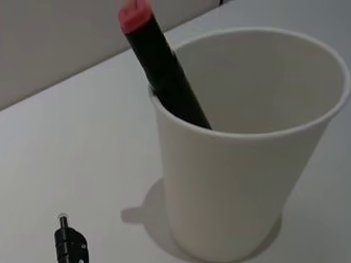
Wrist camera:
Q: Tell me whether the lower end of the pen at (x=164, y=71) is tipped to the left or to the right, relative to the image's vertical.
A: Right.
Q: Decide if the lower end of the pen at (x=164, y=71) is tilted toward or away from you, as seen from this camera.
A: Away.
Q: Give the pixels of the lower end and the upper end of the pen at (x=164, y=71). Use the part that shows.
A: (x=200, y=133) and (x=124, y=4)
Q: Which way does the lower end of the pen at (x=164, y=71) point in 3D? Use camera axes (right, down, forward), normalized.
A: (0.42, 0.63, 0.65)
